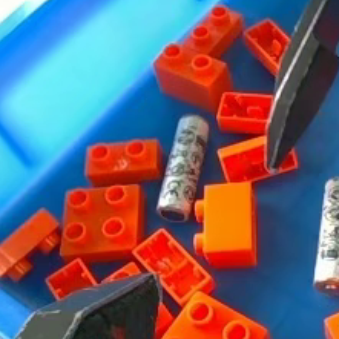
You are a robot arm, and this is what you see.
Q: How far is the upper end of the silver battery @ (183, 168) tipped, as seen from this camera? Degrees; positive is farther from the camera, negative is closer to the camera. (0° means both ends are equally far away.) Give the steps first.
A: Ends: upper (196, 115); lower (171, 220)
Axis, lower to upper (right, down, forward): (0.21, -0.81, 0.55)
Result: 34
